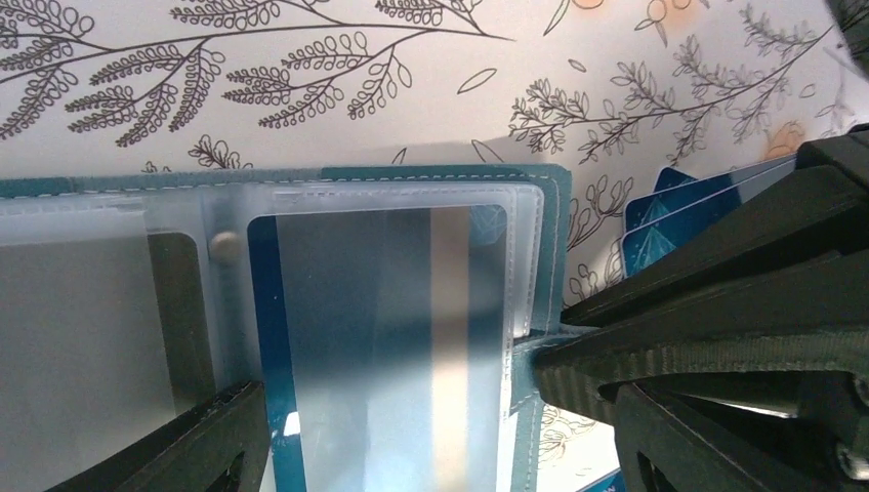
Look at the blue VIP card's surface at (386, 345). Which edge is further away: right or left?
Right.
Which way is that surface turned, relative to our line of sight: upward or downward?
Down.
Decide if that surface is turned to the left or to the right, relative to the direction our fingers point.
Right.
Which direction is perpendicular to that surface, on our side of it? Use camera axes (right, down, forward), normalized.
x=0.32, y=0.25, z=-0.91
